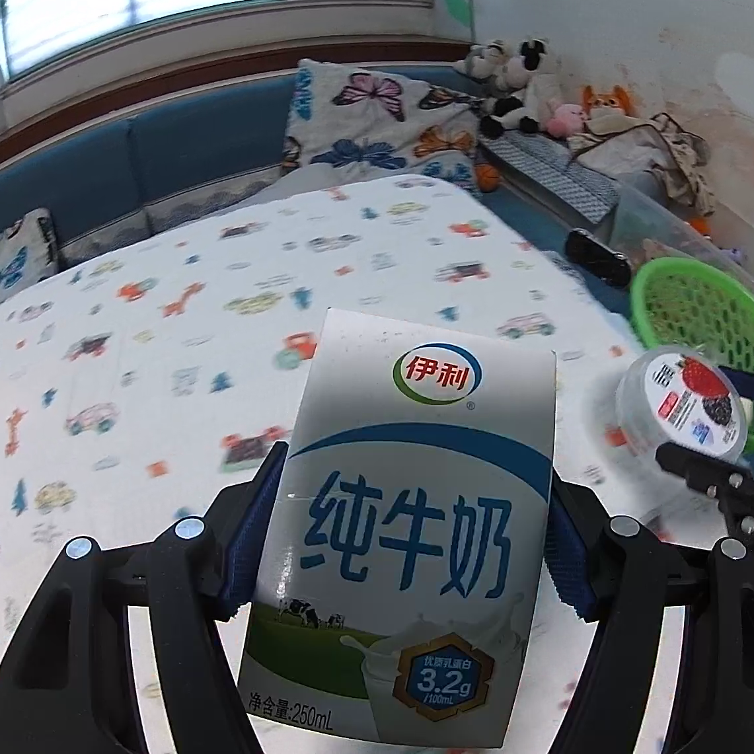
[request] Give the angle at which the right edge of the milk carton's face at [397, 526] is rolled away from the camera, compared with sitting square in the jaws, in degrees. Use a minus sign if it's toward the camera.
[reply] 3
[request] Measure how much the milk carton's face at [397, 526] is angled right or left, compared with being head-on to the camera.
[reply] 3° right
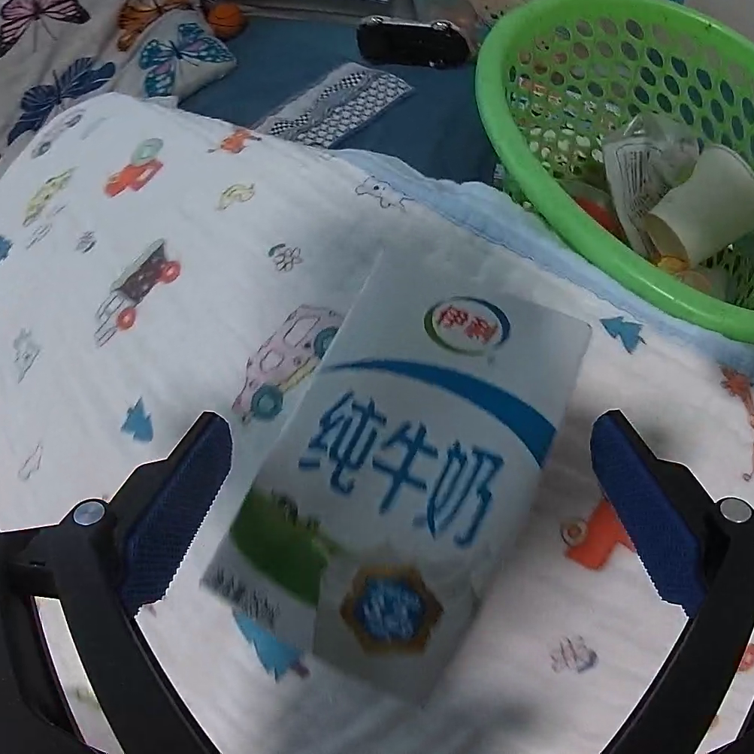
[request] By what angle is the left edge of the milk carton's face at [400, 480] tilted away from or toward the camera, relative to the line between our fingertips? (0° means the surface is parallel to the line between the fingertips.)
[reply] 5° away
